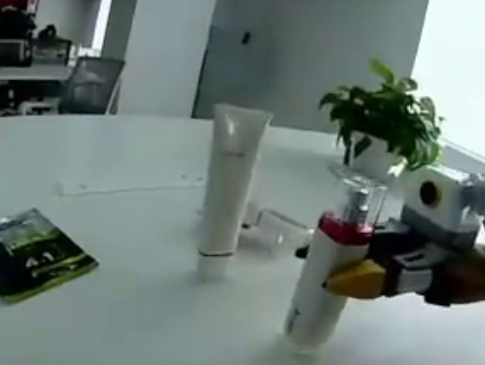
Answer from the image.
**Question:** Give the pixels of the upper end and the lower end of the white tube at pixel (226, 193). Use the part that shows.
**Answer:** (240, 106) and (213, 281)

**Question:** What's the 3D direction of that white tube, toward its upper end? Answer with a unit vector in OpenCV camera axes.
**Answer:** x=0.16, y=-0.94, z=-0.30

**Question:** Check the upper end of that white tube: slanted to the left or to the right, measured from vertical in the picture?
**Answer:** To the right.

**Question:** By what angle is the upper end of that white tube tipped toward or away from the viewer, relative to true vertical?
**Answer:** 1 deg away from the viewer.

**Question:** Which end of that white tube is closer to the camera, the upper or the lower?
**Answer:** The upper end.

